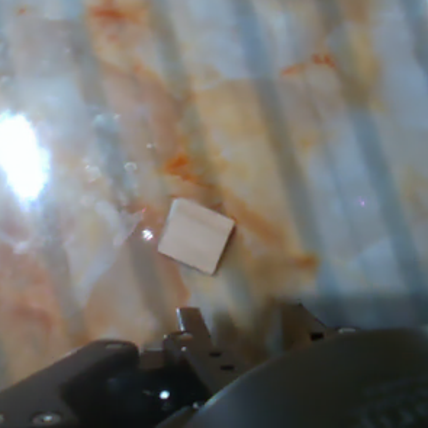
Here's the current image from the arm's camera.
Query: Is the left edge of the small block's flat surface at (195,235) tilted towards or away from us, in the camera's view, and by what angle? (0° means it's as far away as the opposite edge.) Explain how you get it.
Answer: Normal (right, down, forward): [0.11, -0.01, -0.99]
Result: 5° towards us.
